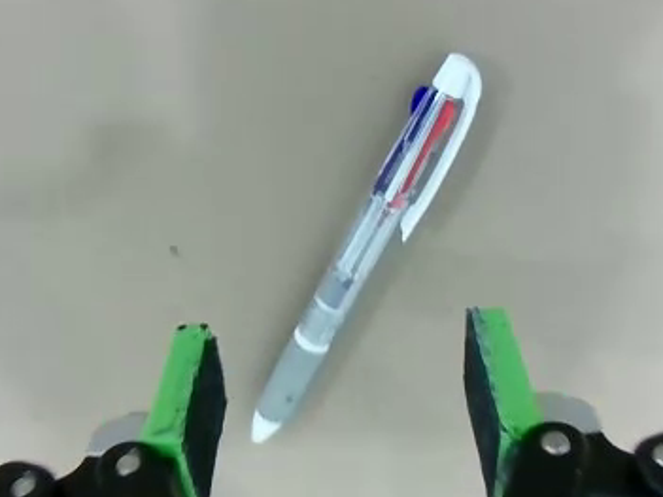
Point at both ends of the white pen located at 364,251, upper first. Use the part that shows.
476,63 and 249,438

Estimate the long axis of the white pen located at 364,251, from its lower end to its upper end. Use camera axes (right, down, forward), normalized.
(0.43, -0.75, -0.51)

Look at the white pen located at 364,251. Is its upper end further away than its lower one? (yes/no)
no

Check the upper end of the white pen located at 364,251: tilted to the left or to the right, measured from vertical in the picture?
to the right

